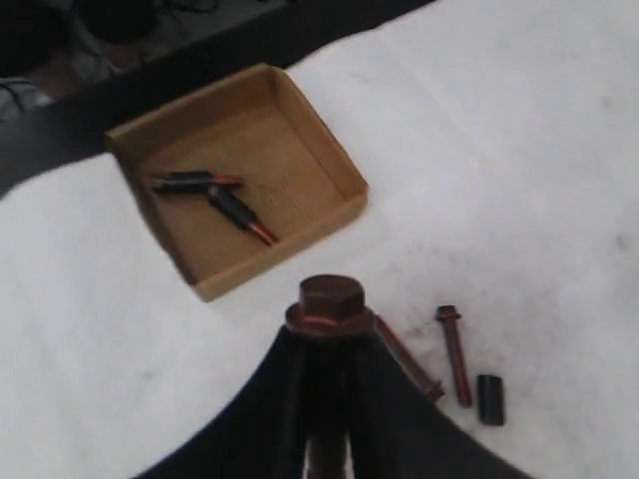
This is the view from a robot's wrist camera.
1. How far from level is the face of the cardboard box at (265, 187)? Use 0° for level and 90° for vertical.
1 degree
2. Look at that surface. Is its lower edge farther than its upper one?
no
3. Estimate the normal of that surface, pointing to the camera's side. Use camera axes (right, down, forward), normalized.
(0.05, -0.37, -0.93)
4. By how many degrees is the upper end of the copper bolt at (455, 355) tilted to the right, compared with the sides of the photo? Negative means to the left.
-12
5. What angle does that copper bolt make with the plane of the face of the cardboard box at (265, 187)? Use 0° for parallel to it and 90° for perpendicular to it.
1 degree
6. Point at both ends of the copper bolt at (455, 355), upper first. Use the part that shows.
(445, 306) and (466, 407)
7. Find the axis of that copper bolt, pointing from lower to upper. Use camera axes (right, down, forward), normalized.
(-0.10, -0.93, 0.34)
